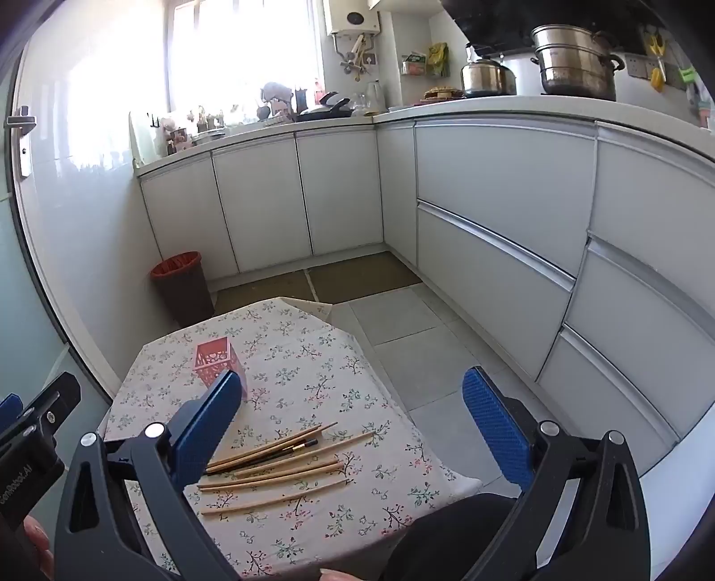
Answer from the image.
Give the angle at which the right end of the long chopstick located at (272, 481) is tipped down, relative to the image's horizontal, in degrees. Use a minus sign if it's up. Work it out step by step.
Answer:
Ends: right (343, 464); left (200, 490)
Result: -10
